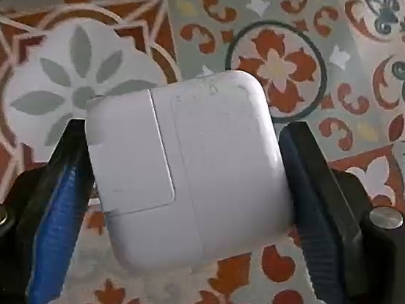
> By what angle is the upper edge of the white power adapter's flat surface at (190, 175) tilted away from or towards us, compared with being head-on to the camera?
0°
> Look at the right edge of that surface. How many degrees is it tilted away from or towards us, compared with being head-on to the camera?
3° away
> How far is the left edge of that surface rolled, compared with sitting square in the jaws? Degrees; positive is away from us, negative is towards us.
-2
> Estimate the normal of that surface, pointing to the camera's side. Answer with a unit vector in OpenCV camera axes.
[0.08, -0.05, -1.00]
